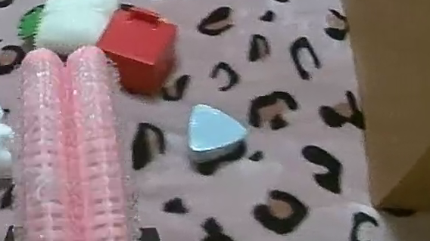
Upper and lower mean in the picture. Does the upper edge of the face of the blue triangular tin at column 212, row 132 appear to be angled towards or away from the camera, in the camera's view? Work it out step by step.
Normal (right, down, forward): x=0.13, y=-0.62, z=-0.77
Result: Away from the camera.

